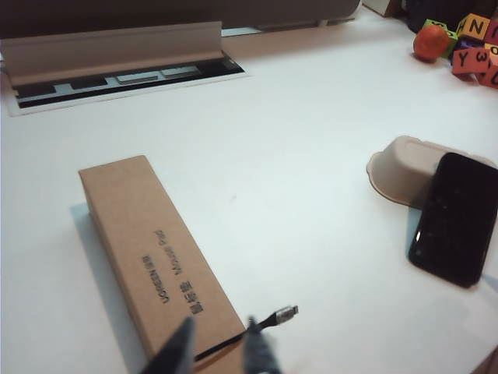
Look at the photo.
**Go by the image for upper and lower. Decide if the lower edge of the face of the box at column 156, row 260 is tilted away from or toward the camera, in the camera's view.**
Toward

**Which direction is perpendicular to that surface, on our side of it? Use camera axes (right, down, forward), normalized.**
x=0.14, y=-0.69, z=-0.71

